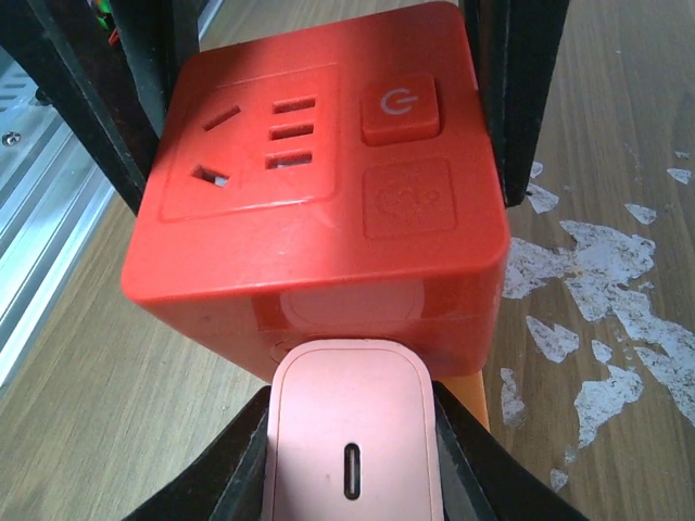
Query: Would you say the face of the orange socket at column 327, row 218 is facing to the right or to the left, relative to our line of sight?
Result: To the left.
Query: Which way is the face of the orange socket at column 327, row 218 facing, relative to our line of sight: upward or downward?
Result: Upward.
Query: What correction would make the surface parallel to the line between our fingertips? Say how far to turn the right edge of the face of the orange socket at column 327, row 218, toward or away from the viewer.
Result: Turn it away from the viewer by 12°.
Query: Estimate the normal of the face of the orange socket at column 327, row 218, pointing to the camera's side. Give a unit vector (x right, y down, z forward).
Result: x=-0.22, y=-0.45, z=-0.87
